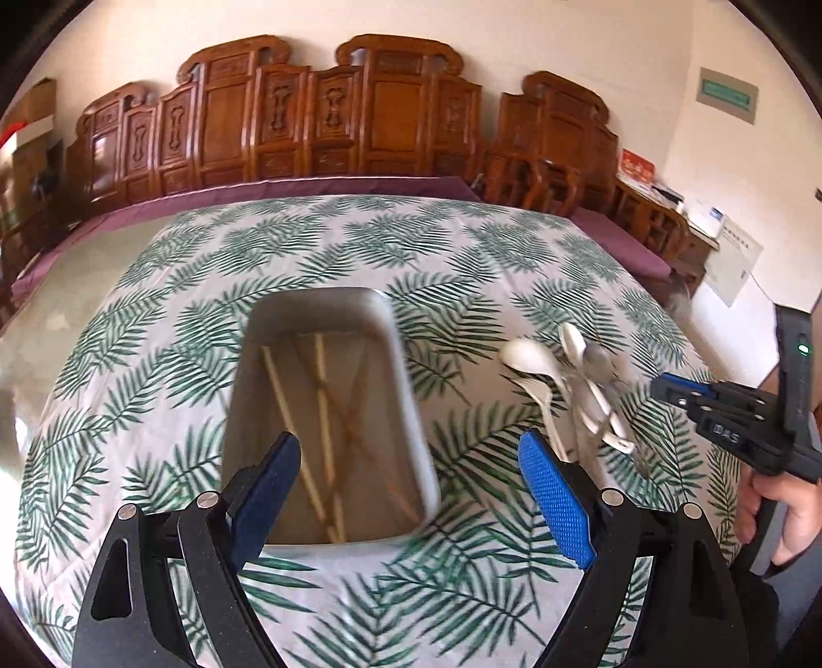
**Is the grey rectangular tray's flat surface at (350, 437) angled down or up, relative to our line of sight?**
Up.

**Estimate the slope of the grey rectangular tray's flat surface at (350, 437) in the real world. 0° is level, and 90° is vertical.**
2°.

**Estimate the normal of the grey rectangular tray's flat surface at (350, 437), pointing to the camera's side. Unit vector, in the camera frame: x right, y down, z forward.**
(0.13, -0.71, -0.69)

